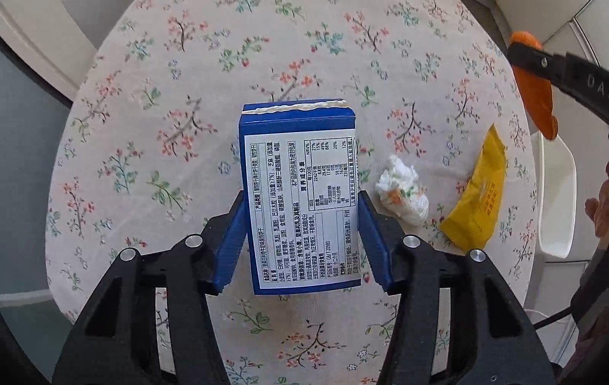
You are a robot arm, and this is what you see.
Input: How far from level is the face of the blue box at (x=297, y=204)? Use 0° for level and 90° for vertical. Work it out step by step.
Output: Normal (right, down, forward): [0.10, 0.13, -0.99]
Up: [0.13, -0.07, -0.99]
Result: 11 degrees.
